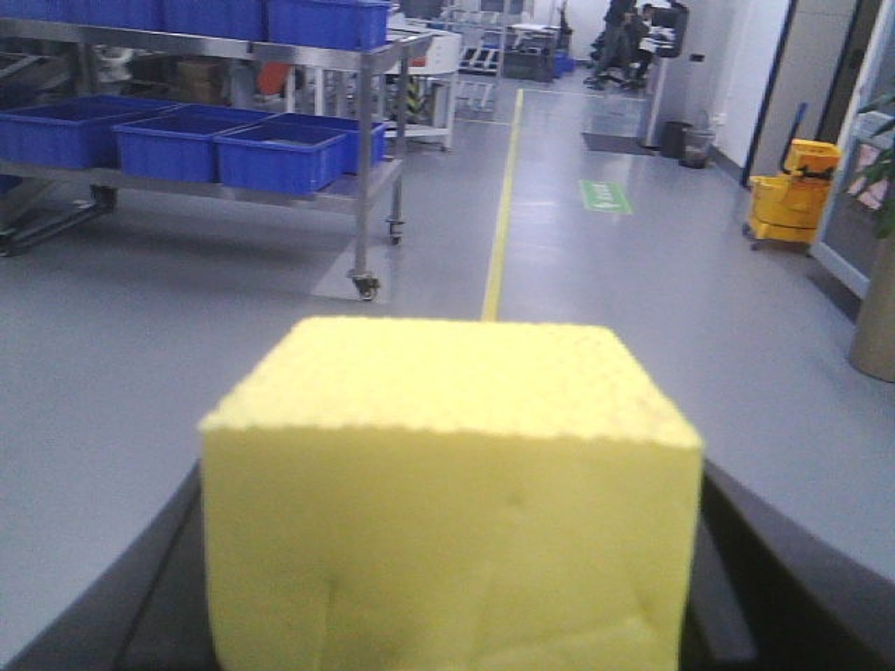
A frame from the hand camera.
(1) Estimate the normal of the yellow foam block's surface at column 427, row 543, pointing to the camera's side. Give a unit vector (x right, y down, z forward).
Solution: x=0.02, y=0.29, z=-0.96
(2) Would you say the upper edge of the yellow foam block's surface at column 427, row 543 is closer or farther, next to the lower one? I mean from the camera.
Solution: closer
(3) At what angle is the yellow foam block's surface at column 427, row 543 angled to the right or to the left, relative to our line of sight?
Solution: 0°
